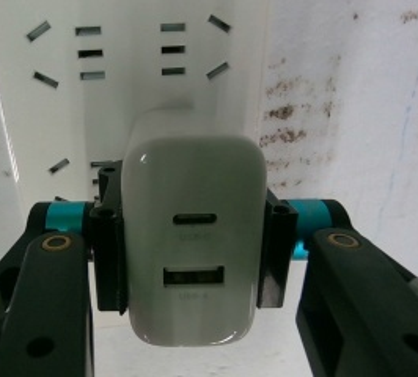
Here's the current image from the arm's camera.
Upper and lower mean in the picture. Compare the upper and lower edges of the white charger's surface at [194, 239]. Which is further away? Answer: the lower edge
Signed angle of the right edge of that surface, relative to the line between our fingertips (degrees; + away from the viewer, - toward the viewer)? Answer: 1
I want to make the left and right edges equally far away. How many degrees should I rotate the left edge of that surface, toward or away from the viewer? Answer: turn it away from the viewer by 9 degrees
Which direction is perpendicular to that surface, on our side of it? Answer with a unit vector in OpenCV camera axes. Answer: (0.19, 0.30, -0.93)
